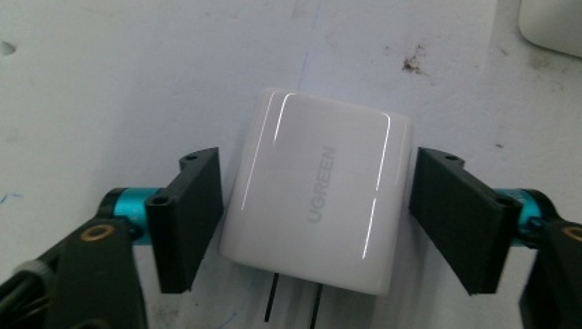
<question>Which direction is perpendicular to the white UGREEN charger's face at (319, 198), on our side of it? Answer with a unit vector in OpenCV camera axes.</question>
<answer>[0.00, -0.15, -0.99]</answer>
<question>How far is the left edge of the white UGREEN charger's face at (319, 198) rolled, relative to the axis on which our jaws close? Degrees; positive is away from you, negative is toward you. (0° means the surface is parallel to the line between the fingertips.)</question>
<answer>0</answer>
